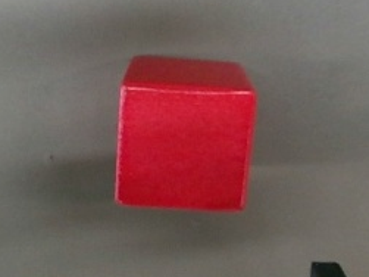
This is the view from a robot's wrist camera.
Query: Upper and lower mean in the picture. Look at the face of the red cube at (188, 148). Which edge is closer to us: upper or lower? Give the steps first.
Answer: Normal (right, down, forward): x=0.01, y=0.35, z=-0.94
Result: Upper.
